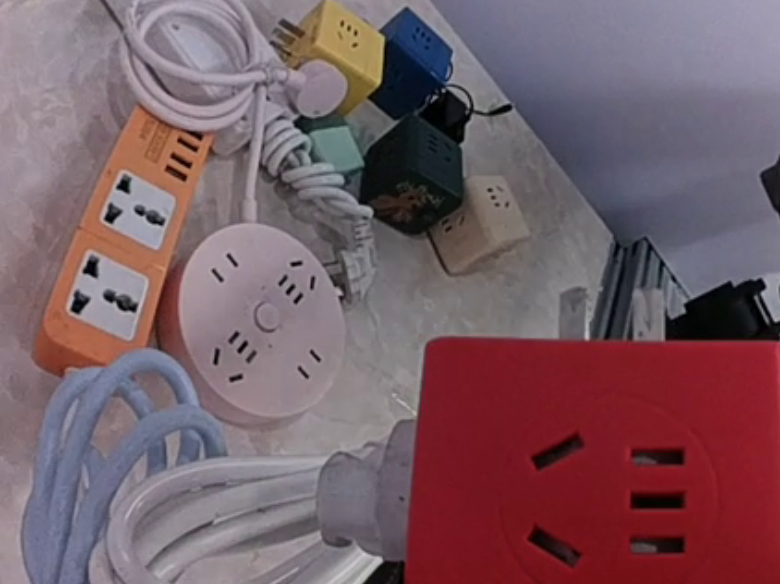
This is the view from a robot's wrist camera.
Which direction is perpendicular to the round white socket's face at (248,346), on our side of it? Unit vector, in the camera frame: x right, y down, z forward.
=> [0.64, -0.28, -0.72]
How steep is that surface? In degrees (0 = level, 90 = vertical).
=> 8 degrees.
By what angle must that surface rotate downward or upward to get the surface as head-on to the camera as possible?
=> Turn it down by 14 degrees.
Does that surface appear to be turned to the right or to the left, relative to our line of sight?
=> Right.
